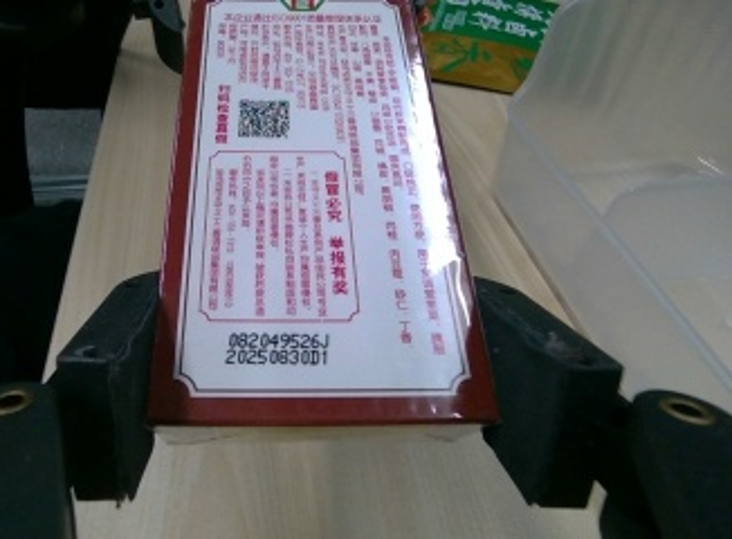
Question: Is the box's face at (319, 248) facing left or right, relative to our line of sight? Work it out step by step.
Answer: Normal (right, down, forward): x=0.20, y=-0.47, z=-0.86
Result: right

